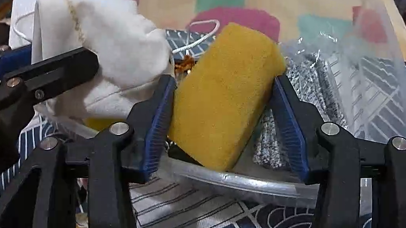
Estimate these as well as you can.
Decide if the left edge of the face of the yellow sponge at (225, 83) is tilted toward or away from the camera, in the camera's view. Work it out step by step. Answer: Normal (right, down, forward): [-0.33, -0.30, -0.90]
Result: away from the camera
